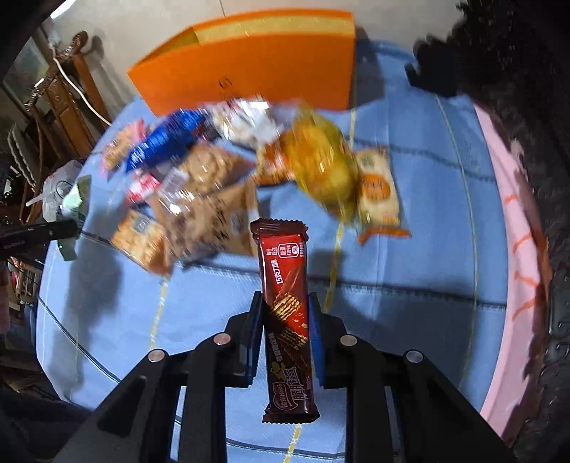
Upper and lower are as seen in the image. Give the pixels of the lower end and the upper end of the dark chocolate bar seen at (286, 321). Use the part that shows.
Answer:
(295, 423) and (278, 217)
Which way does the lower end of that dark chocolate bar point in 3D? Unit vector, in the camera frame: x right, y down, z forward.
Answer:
[0.07, 0.98, -0.17]
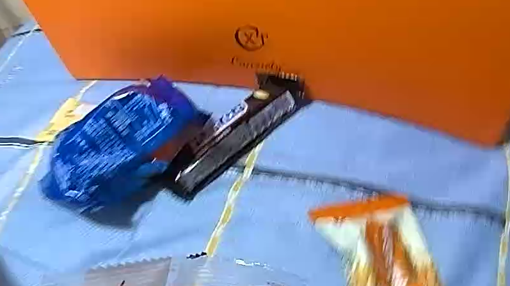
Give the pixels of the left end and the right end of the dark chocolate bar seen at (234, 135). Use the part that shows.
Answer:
(171, 194) and (299, 78)
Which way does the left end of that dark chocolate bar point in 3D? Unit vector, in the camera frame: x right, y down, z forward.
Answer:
[-0.66, 0.64, -0.40]
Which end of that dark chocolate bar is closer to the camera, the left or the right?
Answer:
Left
